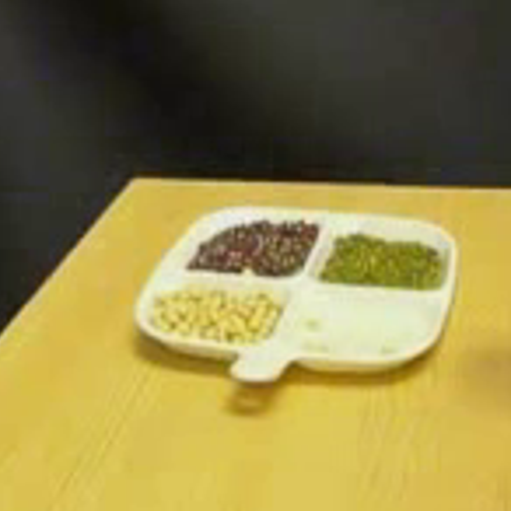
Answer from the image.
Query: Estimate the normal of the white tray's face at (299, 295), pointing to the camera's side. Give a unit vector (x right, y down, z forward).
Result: x=-0.04, y=-0.86, z=-0.51
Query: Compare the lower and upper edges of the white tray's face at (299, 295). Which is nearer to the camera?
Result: lower
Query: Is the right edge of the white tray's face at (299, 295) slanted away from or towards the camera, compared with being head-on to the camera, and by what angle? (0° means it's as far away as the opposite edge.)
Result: 2 degrees towards
